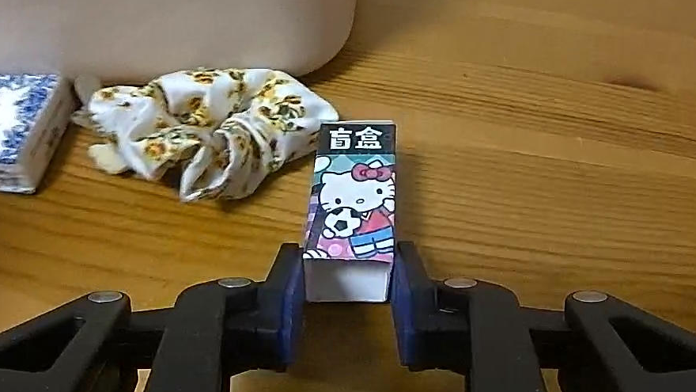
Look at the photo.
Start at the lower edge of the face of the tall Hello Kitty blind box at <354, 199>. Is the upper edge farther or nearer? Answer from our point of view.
farther
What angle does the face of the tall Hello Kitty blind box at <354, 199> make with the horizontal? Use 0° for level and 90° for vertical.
2°
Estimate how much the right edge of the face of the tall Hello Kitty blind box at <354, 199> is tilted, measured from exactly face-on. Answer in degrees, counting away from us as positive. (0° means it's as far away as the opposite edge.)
-3
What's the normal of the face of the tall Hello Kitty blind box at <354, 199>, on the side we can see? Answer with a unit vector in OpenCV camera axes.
x=-0.05, y=-0.62, z=-0.78
